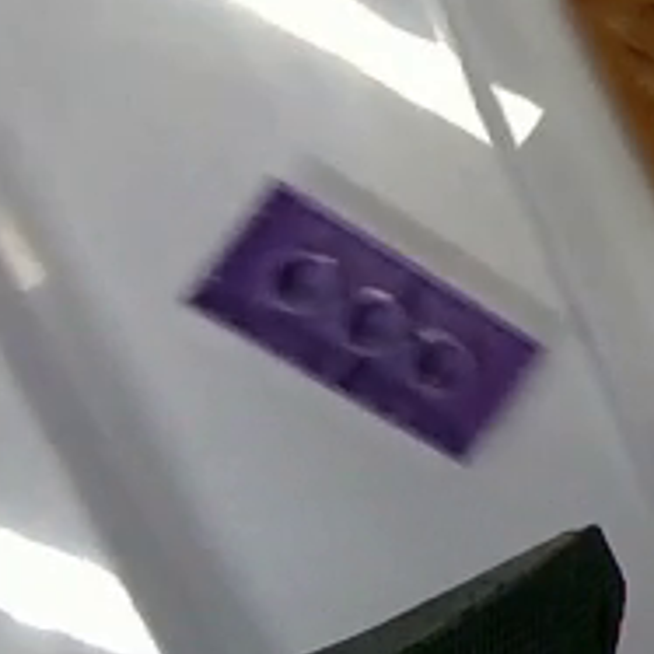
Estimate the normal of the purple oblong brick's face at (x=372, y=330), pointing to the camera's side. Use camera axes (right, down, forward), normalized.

x=-0.03, y=0.07, z=-1.00

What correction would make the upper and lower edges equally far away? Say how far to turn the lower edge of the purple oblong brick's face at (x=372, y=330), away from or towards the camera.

Turn it 4° towards the camera

